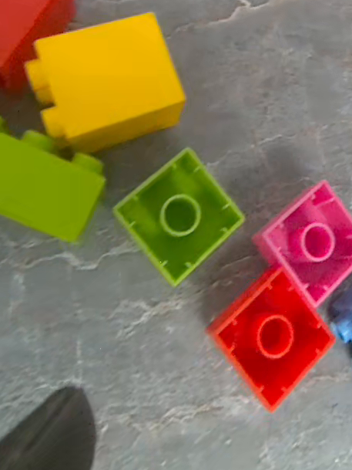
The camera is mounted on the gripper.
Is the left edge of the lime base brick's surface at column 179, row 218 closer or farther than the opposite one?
Closer

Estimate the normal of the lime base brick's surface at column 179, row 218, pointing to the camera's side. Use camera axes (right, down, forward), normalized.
(0.14, -0.10, -0.98)

